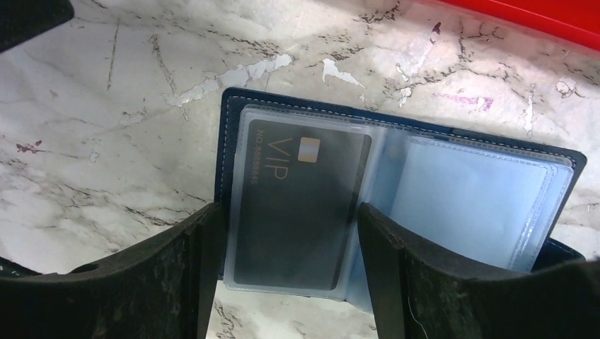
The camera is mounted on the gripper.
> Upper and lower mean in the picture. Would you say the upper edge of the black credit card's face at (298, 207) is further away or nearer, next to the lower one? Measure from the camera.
Nearer
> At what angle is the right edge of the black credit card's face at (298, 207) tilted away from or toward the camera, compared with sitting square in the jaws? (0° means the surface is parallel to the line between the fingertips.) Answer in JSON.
{"direction": "none", "degrees": 0}
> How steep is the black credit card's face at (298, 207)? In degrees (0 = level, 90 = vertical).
4 degrees
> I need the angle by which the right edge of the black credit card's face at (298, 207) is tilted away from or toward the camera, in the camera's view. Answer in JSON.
{"direction": "none", "degrees": 0}
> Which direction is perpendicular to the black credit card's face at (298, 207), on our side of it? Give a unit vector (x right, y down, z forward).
(0.00, 0.29, -0.96)
